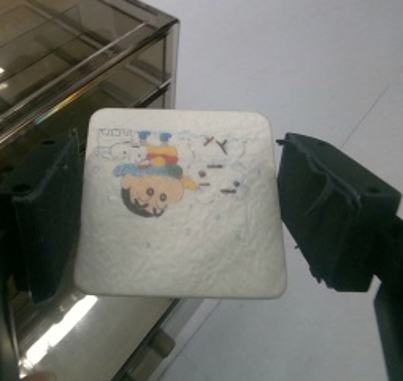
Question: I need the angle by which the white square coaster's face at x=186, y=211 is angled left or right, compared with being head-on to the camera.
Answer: 6 degrees right

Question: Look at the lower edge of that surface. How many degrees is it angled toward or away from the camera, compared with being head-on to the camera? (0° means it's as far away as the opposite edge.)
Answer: 13 degrees toward

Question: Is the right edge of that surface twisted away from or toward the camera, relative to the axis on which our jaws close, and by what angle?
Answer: 1 degree away

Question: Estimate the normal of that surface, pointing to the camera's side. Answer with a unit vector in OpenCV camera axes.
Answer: x=0.15, y=-0.29, z=-0.95

